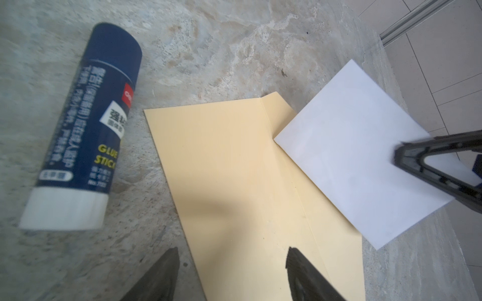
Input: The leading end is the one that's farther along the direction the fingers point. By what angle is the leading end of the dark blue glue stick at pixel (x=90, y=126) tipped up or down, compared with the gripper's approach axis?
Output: Up by 46°
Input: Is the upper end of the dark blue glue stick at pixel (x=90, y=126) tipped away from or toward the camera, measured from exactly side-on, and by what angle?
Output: Away by 24°
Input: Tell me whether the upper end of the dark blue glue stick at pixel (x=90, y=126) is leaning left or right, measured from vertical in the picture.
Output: Right
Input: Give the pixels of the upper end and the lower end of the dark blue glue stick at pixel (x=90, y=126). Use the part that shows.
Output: (x=120, y=27) and (x=59, y=230)
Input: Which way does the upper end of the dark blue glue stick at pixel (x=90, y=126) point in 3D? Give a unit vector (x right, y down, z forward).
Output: (0.02, -0.94, 0.35)
